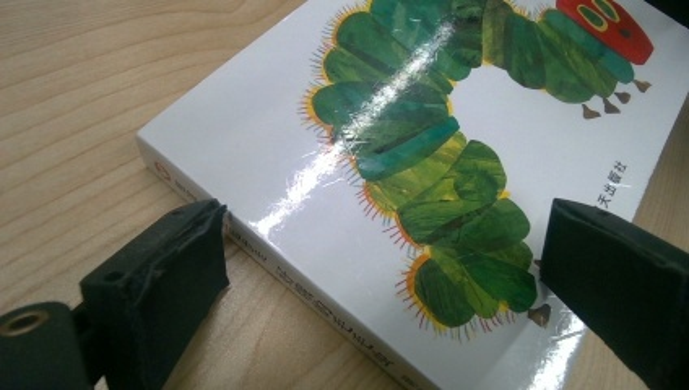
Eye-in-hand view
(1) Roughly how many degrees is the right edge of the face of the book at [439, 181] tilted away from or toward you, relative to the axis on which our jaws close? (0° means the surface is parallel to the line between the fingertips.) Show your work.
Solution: Normal (right, down, forward): x=0.20, y=-0.39, z=-0.90
Line between the fingertips: x=1.00, y=0.01, z=0.00
Result: Away from me by 12 degrees
